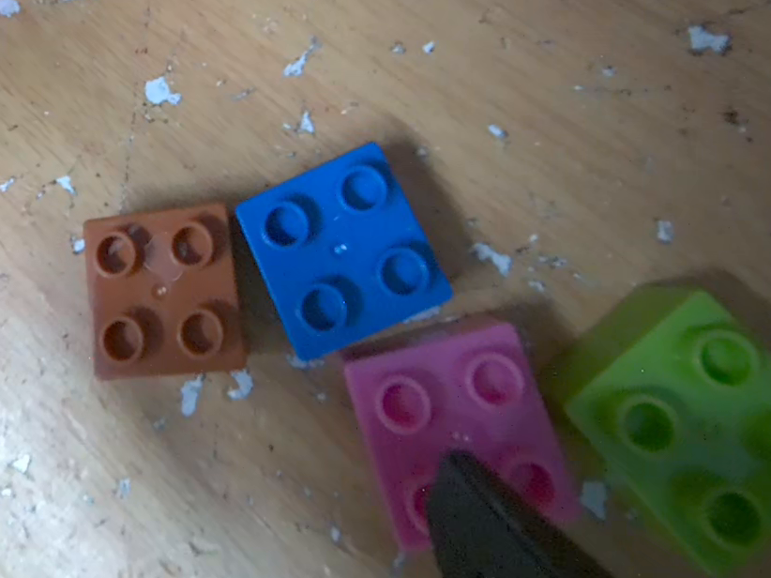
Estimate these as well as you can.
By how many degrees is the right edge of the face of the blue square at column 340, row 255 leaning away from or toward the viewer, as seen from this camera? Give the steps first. Normal (right, down, forward): [0.18, 0.01, -0.98]
Result: 7° away
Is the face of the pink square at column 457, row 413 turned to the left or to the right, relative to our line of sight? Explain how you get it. Normal (right, down, forward): [0.19, 0.05, -0.98]
Result: right
